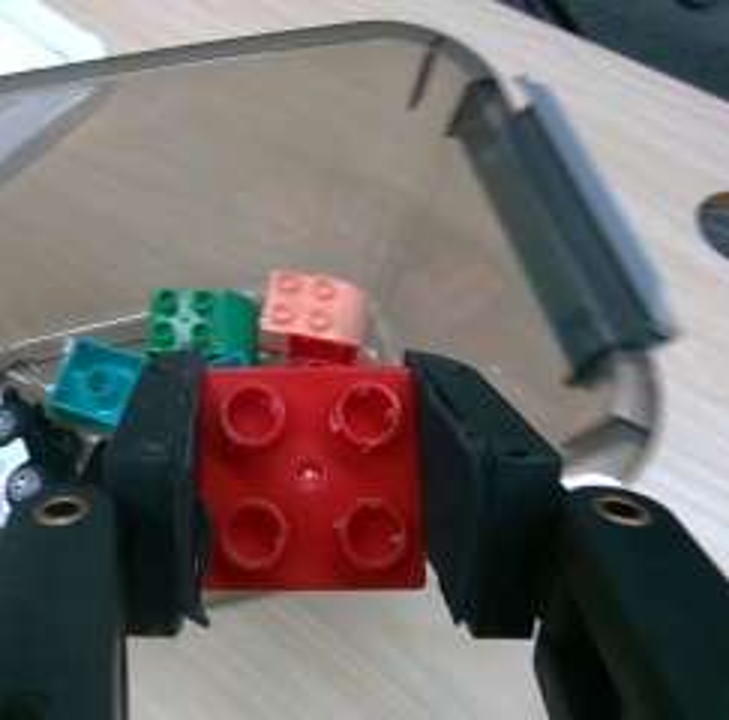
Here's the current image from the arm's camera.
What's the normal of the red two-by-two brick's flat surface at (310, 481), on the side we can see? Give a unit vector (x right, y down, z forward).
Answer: x=0.17, y=-0.18, z=-0.97
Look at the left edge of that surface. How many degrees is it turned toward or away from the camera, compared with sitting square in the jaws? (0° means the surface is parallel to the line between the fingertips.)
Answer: Away by 1°
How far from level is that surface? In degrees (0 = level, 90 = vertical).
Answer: 15°
